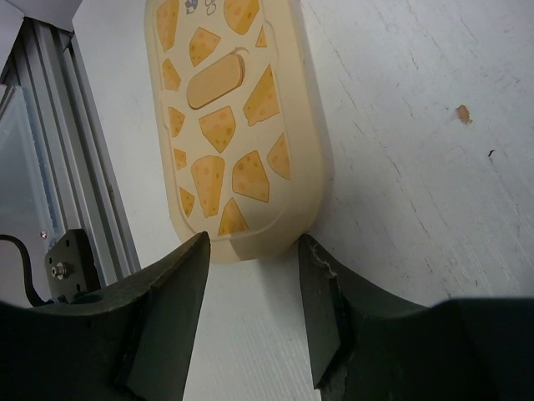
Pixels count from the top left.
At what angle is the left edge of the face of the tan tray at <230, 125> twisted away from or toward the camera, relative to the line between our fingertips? away by 34°
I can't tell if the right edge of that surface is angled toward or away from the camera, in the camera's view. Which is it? toward
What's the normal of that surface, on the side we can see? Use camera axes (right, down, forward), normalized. (-0.56, 0.01, -0.83)
